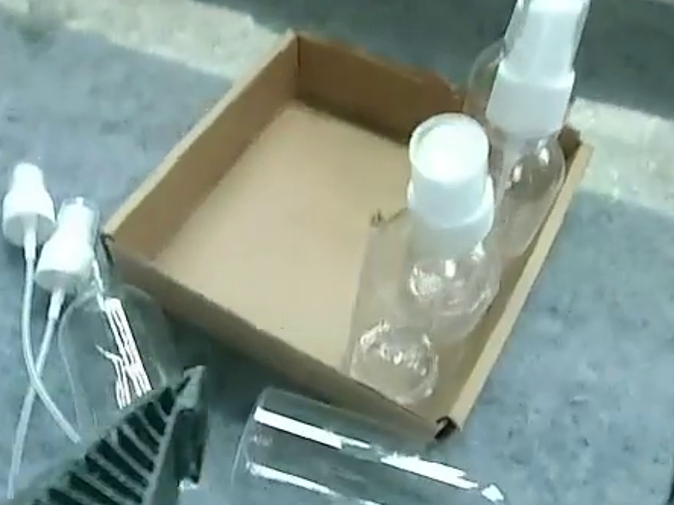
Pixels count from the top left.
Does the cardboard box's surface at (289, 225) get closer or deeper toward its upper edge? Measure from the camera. deeper
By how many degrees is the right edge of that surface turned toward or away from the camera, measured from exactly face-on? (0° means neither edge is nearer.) 2° away
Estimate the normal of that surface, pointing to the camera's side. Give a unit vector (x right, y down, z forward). (0.08, -0.55, -0.83)
